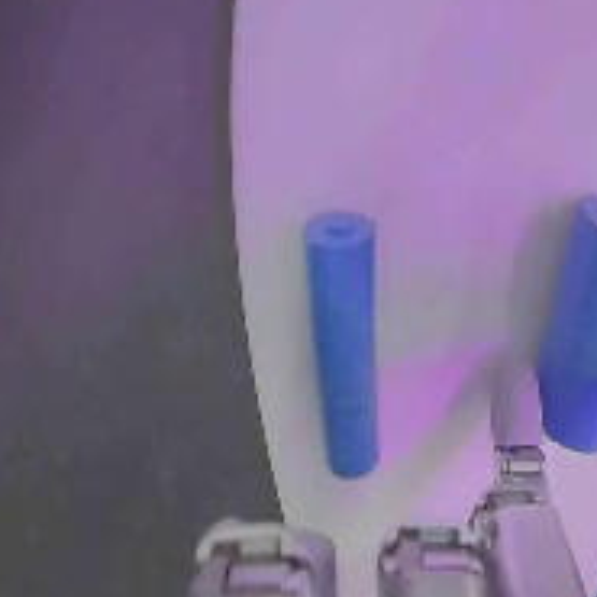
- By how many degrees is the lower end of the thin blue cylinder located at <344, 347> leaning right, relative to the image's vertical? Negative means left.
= 4
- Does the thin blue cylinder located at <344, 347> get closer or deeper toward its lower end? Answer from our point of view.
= Deeper
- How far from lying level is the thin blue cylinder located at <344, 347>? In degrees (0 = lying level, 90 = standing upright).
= 1°
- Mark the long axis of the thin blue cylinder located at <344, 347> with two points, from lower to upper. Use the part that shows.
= <356, 477> and <339, 213>
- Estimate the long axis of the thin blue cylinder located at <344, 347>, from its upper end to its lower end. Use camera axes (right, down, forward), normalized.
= x=0.12, y=0.88, z=0.46
